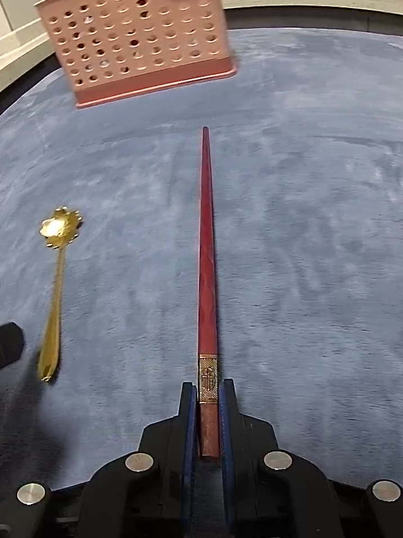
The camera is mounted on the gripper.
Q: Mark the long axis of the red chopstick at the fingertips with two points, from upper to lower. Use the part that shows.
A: (x=205, y=126) and (x=209, y=460)
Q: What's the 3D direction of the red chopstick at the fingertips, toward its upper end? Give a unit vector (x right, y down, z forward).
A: [0.00, -0.73, 0.69]
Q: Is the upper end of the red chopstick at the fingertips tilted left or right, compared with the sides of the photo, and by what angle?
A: Left by 1 degree
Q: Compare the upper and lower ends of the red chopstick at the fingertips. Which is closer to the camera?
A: Lower
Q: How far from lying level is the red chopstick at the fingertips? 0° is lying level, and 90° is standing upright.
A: 5 degrees
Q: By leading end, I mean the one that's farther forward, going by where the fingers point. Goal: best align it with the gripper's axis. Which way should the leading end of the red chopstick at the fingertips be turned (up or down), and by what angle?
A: Turn it down by 38 degrees
